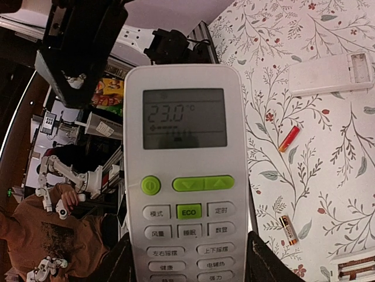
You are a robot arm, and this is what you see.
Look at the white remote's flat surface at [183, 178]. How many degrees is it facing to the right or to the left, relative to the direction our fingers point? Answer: 1 deg right
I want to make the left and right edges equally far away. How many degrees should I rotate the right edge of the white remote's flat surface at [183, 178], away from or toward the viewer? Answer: turn it 1 deg away from the viewer
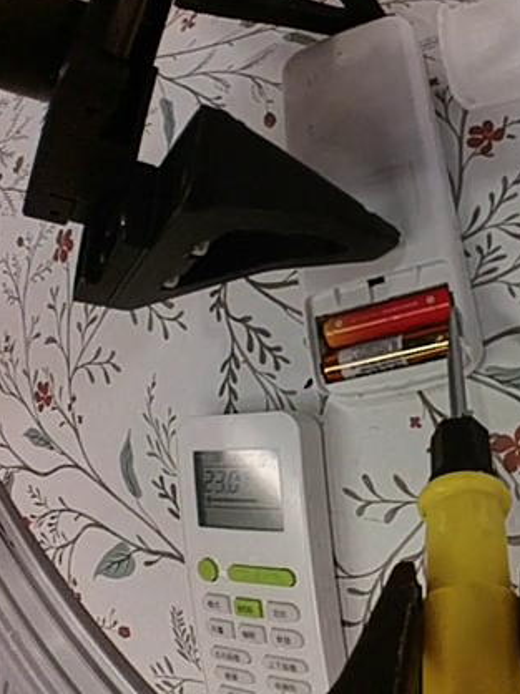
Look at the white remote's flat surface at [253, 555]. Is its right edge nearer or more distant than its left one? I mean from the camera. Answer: nearer
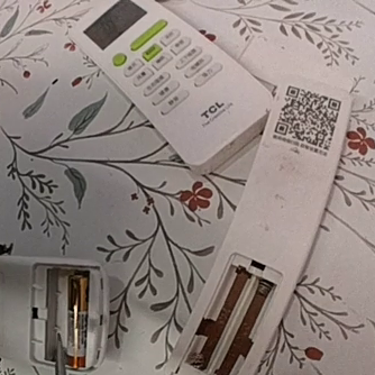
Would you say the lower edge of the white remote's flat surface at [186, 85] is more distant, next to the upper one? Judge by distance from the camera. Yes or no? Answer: no
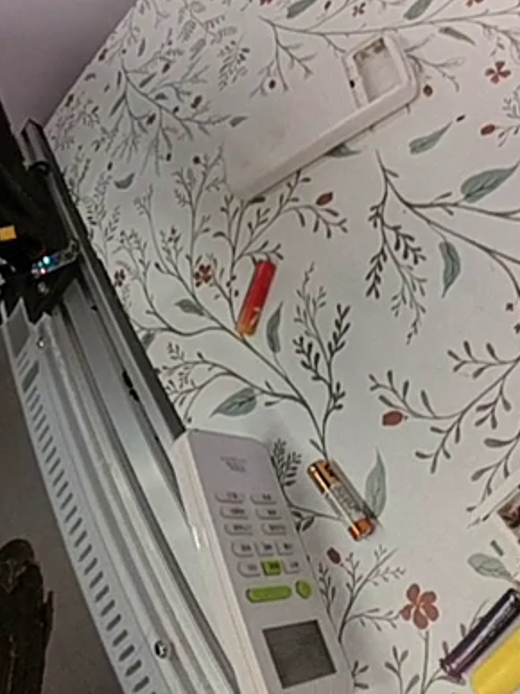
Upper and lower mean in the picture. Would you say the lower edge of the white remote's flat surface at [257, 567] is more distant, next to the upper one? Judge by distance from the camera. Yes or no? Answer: no
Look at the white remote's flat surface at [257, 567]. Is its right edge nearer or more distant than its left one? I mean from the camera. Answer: more distant
